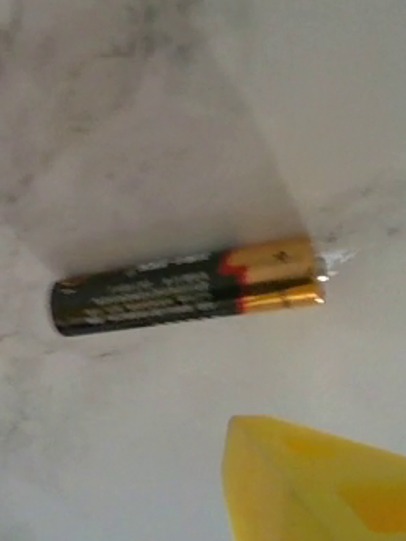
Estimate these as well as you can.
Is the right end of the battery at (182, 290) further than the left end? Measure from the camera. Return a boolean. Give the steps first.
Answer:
Ends: right (323, 270); left (50, 309)
Axis, left to right (right, down, forward): [0.97, -0.16, -0.18]
Result: false
